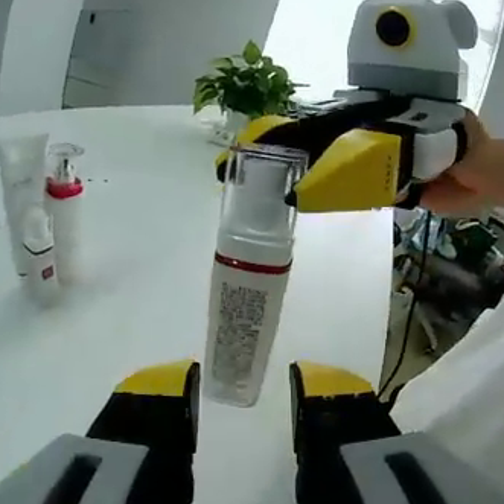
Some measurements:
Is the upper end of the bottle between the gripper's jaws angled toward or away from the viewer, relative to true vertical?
away from the viewer

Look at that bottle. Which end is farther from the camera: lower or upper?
the lower end

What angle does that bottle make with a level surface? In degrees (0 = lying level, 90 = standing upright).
74°

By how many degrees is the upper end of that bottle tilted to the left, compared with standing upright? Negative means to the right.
13

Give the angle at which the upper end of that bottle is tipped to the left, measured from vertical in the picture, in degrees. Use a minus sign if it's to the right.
-7

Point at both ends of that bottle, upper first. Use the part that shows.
<264, 145> and <232, 404>

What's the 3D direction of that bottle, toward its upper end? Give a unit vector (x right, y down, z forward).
[0.11, -0.94, -0.33]

